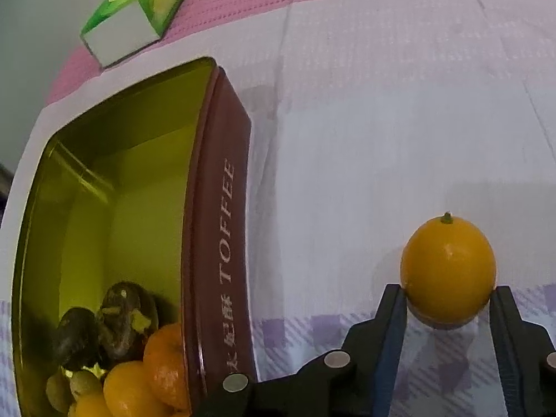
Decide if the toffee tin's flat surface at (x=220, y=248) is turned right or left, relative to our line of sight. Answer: Right
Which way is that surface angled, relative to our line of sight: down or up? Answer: Up
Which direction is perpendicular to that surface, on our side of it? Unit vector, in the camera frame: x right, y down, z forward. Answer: [0.94, -0.18, -0.29]
